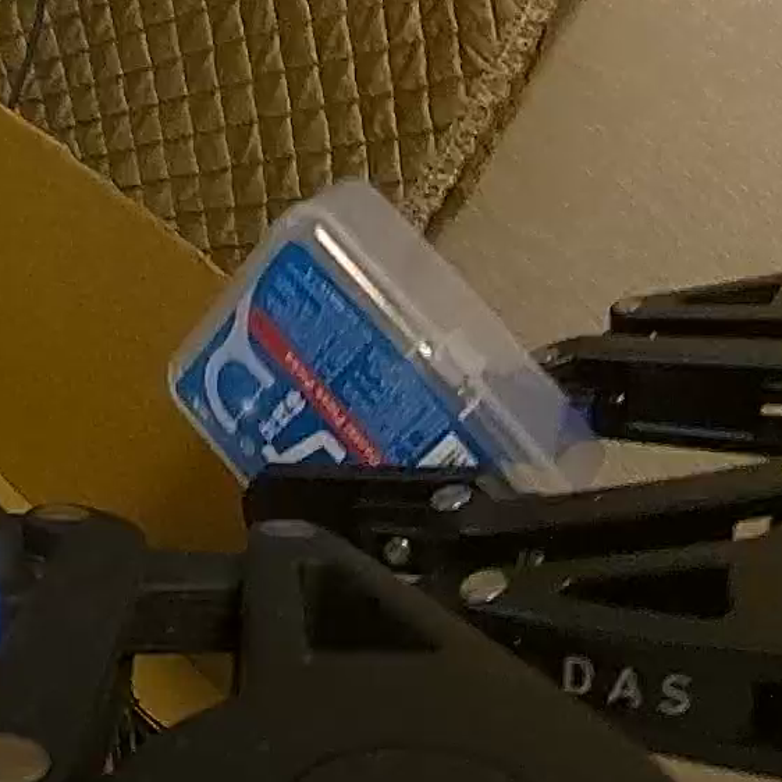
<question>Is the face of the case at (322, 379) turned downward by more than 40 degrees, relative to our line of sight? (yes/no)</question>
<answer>No</answer>
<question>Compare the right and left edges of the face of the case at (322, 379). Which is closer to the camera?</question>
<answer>The right edge</answer>
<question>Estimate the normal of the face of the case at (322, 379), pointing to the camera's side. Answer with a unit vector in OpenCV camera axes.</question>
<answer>(-0.35, 0.36, -0.86)</answer>
